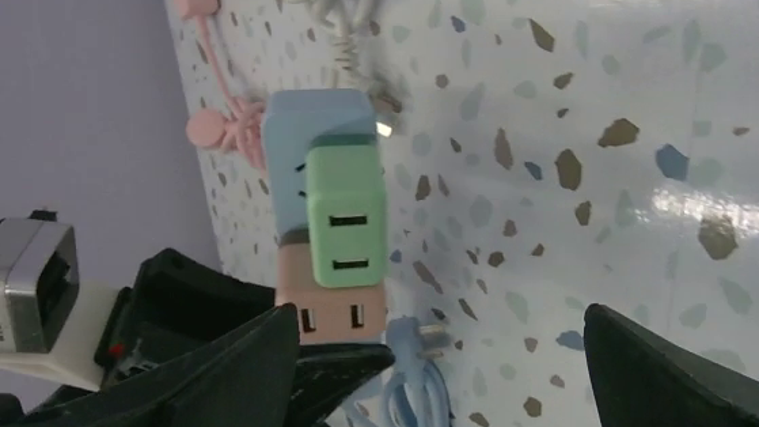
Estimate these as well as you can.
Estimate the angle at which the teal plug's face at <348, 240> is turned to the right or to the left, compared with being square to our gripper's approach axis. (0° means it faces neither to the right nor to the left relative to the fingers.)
Right by 14°.
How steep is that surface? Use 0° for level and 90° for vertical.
61°.
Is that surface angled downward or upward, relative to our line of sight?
Down.
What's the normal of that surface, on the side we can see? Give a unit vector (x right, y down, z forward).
[0.11, 0.44, -0.89]
